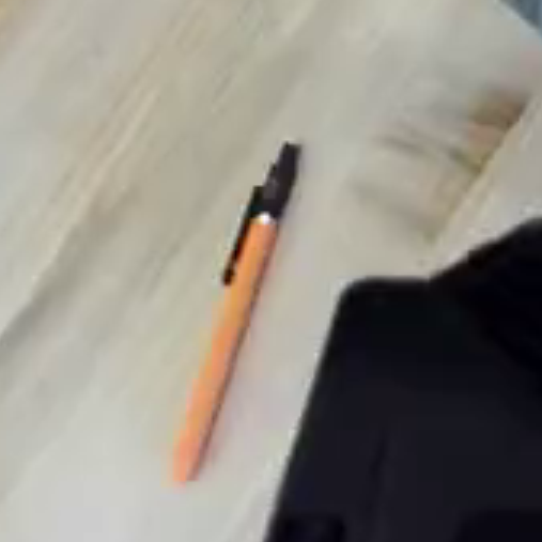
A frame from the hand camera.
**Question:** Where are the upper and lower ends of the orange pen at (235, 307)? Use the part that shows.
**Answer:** (287, 143) and (180, 483)

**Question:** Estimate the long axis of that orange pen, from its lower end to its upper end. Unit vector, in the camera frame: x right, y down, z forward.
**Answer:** (0.27, -0.96, -0.07)

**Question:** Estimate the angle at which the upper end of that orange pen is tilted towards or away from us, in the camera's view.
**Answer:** towards by 6 degrees

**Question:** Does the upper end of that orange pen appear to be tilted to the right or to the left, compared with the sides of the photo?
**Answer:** right

